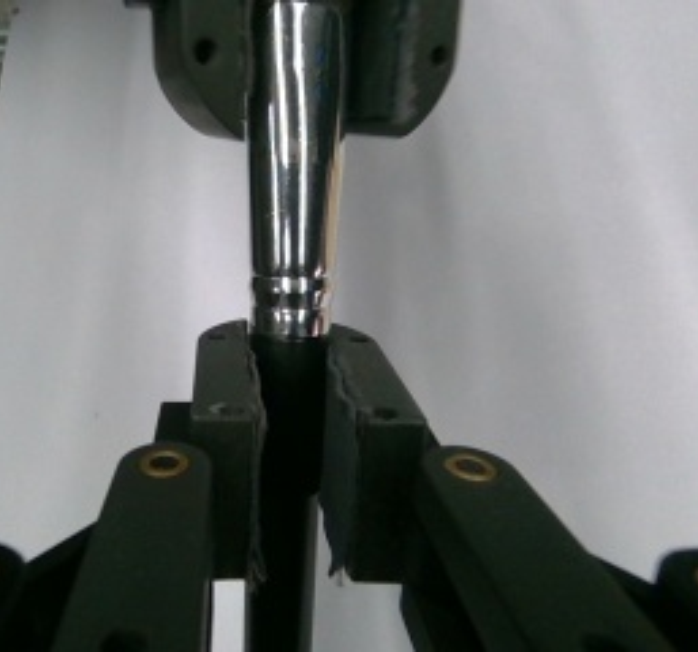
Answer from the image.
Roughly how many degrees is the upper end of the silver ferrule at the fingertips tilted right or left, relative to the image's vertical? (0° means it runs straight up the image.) 2 degrees right
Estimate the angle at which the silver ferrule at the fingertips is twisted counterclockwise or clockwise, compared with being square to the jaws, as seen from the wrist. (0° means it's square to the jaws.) 0 degrees
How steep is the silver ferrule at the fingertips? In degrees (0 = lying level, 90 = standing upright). 44 degrees
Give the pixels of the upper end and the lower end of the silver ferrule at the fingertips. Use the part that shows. (301, 3) and (287, 338)
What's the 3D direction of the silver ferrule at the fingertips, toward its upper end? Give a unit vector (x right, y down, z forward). x=0.08, y=-0.94, z=-0.34
